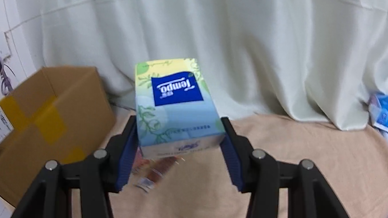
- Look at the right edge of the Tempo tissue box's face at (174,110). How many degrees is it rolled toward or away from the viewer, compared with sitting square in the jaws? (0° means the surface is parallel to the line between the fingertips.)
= 2 degrees toward
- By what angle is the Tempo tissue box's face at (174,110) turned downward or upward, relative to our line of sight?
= 33 degrees up
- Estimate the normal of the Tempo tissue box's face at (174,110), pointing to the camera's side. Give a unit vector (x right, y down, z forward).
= (0.05, -0.55, -0.83)
